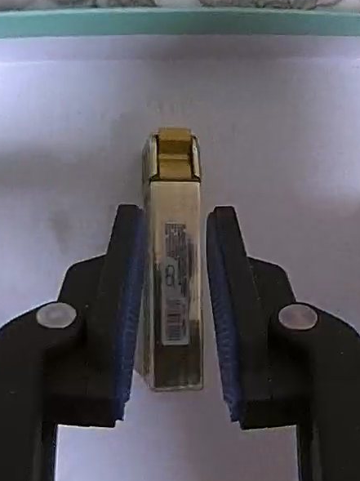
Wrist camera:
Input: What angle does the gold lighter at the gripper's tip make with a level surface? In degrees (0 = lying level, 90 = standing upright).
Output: 0°
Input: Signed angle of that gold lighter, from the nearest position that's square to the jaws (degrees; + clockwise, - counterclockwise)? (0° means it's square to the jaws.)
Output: 0
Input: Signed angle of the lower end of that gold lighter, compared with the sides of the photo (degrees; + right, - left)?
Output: 0
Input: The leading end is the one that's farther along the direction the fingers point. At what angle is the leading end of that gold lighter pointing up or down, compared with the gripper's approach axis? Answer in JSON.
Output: {"direction": "up", "degrees": 52}
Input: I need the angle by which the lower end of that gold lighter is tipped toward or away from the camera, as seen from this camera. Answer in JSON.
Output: {"direction": "toward", "degrees": 3}
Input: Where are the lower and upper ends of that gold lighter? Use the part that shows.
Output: (172, 390) and (172, 128)
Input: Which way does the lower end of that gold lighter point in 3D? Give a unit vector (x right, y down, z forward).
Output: (0.00, 1.00, -0.09)
